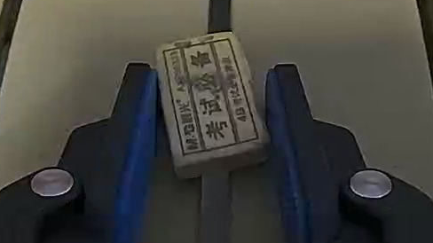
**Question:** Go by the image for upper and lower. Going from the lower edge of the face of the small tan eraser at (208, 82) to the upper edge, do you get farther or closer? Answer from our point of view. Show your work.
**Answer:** Normal (right, down, forward): (-0.03, -0.31, -0.95)
Result: Farther.

